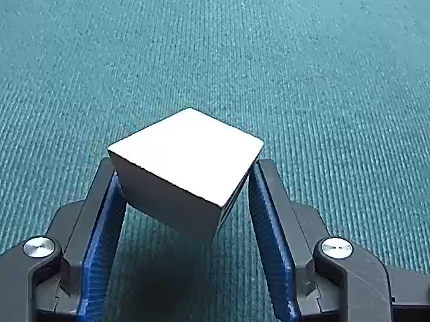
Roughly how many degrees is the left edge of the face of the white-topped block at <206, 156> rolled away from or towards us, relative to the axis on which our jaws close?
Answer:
towards by 17 degrees
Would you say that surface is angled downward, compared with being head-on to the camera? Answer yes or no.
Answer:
no
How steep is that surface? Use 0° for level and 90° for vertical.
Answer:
29 degrees
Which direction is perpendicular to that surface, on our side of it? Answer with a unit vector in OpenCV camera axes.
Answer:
[0.34, -0.80, -0.49]
